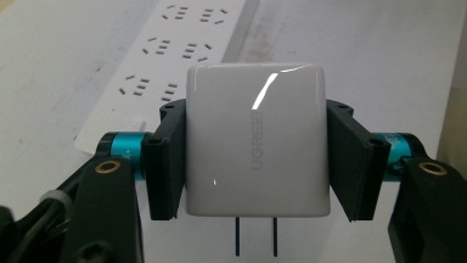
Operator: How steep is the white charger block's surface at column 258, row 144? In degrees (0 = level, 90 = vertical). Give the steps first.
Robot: Normal (right, down, forward): (-0.10, -0.05, -0.99)
Up: (-0.15, -0.43, -0.89)
Result: 22°
